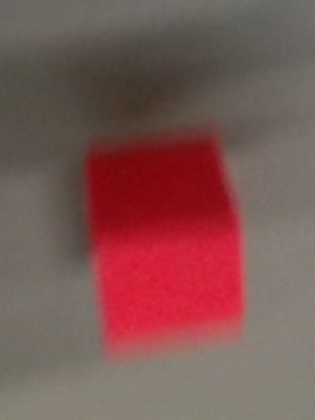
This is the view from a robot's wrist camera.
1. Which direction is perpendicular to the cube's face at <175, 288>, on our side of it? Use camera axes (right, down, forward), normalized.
x=0.10, y=0.59, z=-0.80
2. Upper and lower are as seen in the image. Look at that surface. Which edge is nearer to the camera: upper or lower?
The upper edge.
